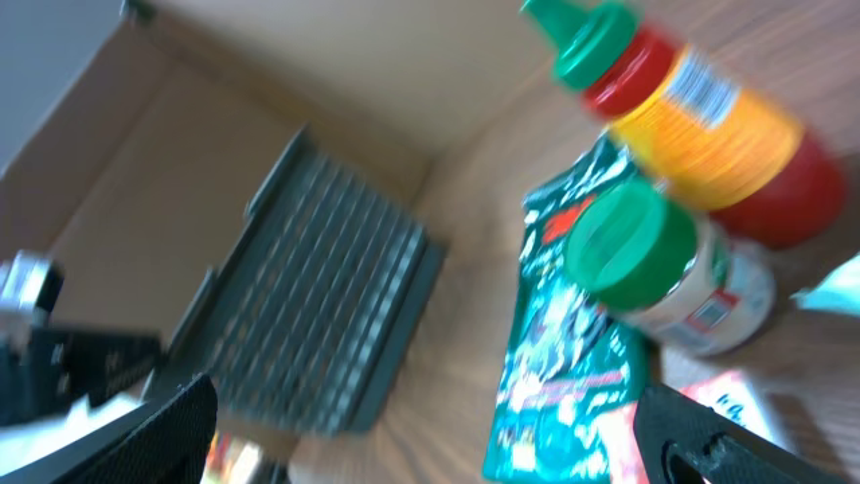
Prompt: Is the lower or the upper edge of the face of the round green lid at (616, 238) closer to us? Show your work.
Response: Normal (right, down, forward): [-0.85, -0.42, -0.30]
Result: the lower edge

